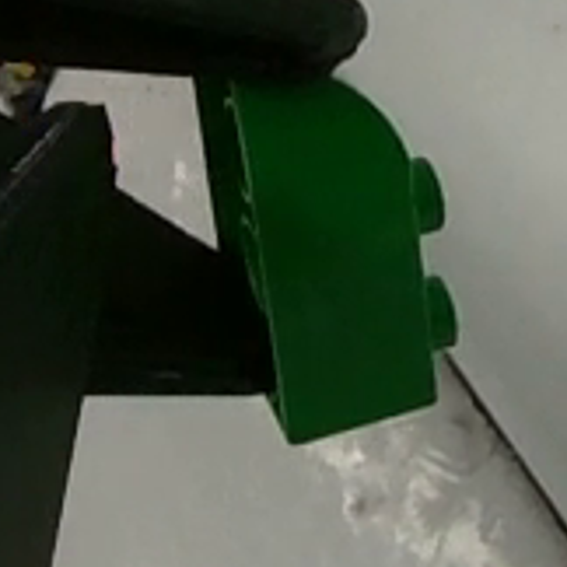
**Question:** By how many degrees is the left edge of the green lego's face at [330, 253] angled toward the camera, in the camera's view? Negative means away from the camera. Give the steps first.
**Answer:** Normal (right, down, forward): (0.18, 0.35, -0.92)
Result: 13

